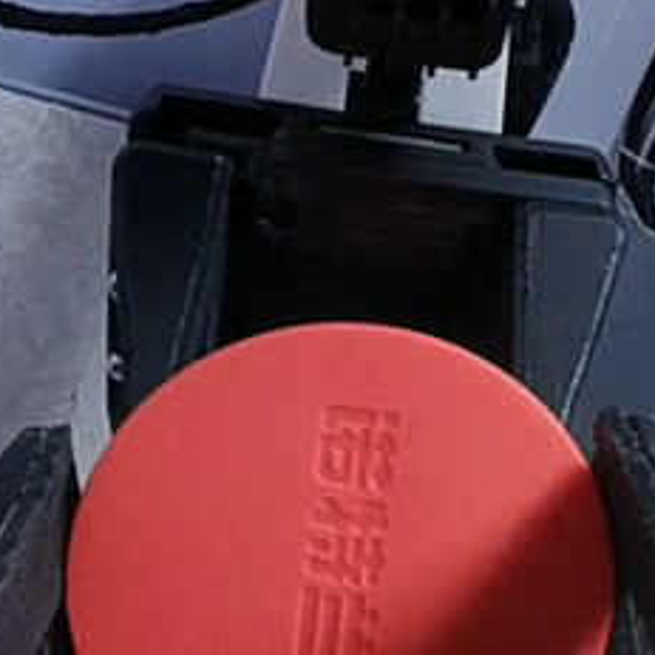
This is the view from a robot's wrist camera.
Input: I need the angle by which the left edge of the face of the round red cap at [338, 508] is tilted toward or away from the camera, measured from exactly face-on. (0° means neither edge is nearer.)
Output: toward the camera by 1°
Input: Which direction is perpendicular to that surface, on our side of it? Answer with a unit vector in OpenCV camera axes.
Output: x=0.01, y=-0.17, z=-0.99
